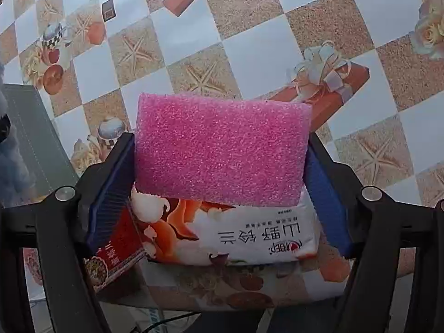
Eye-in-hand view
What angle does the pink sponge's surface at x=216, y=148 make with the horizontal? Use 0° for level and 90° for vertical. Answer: 14 degrees
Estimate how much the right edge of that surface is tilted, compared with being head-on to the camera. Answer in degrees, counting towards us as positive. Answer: 5
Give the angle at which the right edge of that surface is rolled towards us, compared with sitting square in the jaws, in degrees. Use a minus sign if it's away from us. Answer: 5
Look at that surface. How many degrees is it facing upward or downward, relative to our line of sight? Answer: Downward by 8 degrees
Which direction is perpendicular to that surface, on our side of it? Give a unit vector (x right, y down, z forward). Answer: [-0.08, 0.20, -0.98]
